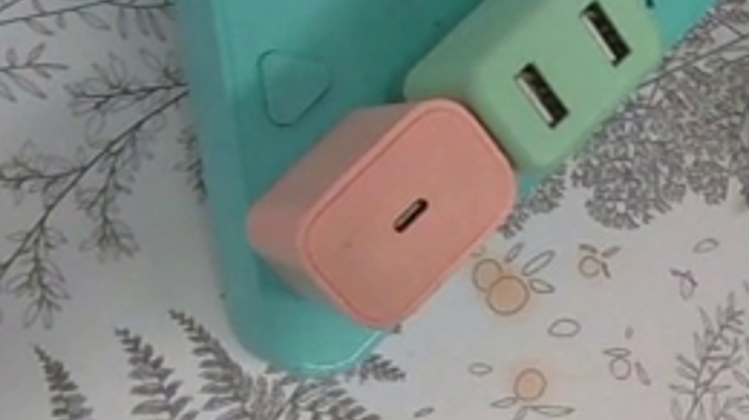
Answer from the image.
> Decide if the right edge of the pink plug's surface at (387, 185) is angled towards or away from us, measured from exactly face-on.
Away
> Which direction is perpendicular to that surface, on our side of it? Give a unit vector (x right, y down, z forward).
(0.29, 0.03, -0.96)
